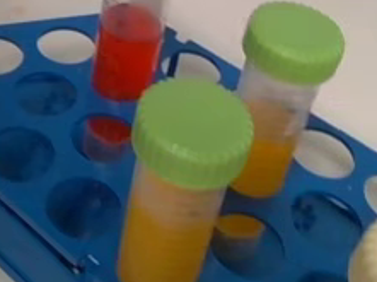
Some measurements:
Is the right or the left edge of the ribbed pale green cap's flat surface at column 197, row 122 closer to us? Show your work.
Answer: Normal (right, down, forward): x=0.18, y=-0.63, z=-0.75
Result: the left edge
